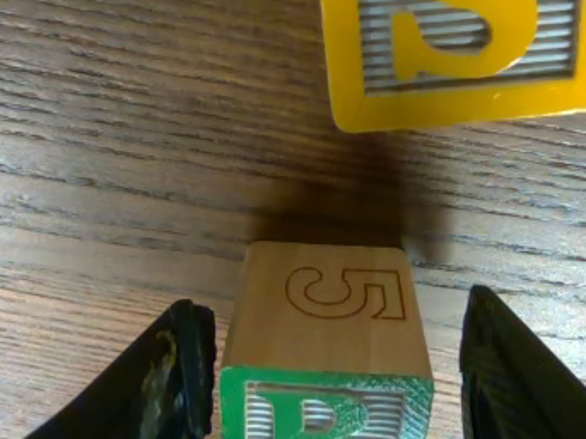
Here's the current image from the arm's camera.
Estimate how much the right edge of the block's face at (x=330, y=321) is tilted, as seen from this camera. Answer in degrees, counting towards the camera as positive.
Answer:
-3
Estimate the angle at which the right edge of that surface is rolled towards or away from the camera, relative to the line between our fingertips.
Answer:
Away from the camera by 1°
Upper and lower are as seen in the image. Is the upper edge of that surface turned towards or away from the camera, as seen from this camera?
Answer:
Away from the camera
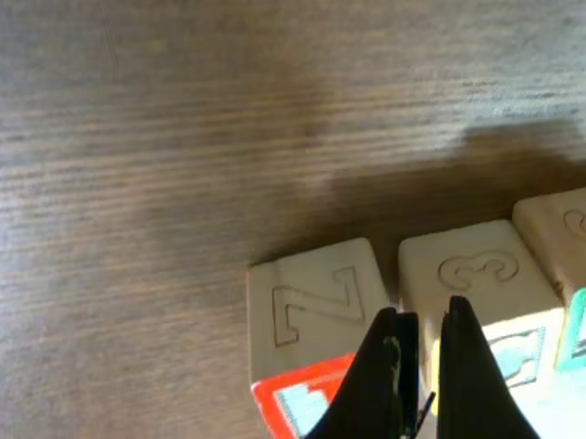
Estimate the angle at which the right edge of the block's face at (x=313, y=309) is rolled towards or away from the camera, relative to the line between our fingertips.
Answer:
Towards the camera by 4°
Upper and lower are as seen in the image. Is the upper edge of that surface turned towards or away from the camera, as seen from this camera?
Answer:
Away from the camera
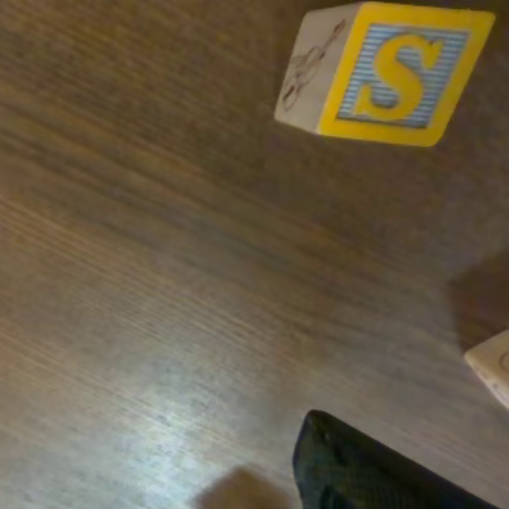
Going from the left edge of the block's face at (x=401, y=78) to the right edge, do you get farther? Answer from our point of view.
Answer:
Yes
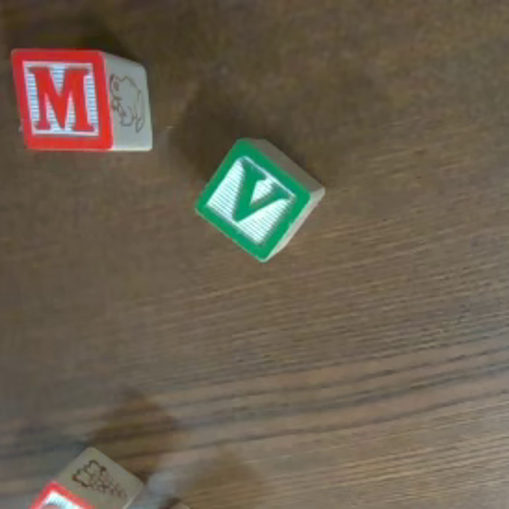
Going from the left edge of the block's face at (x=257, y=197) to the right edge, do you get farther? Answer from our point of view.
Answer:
No
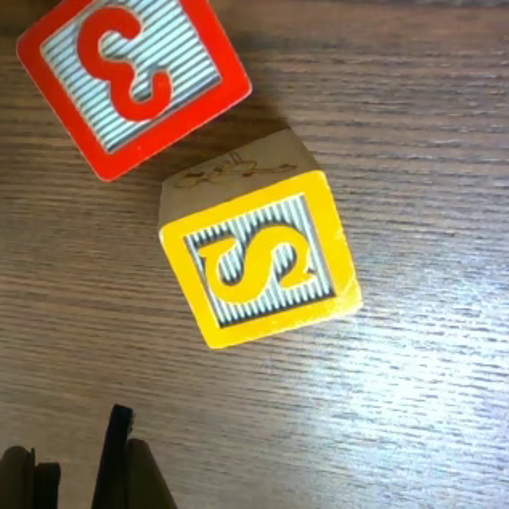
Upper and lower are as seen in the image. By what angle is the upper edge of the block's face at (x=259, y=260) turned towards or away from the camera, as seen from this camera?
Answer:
Towards the camera by 25°
